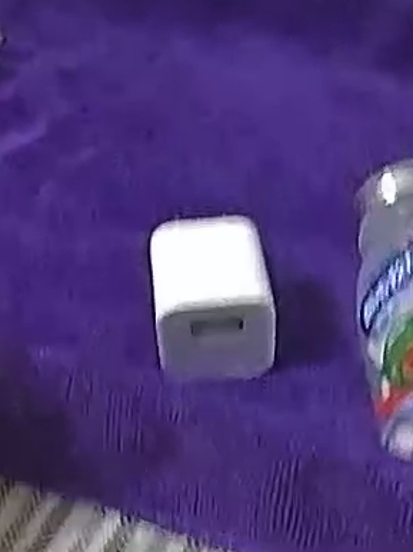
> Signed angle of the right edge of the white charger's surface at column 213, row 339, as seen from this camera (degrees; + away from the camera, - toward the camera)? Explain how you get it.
Normal (right, down, forward): x=0.08, y=0.63, z=-0.77
Result: 7
